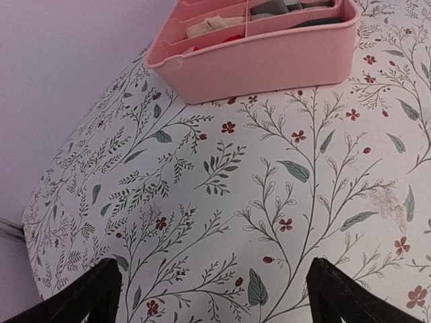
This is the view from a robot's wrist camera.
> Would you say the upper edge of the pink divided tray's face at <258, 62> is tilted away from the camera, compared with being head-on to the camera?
no
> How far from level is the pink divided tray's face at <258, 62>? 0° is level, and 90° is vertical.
85 degrees
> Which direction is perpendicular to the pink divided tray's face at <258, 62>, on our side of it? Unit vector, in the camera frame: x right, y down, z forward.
x=-0.10, y=0.93, z=-0.35
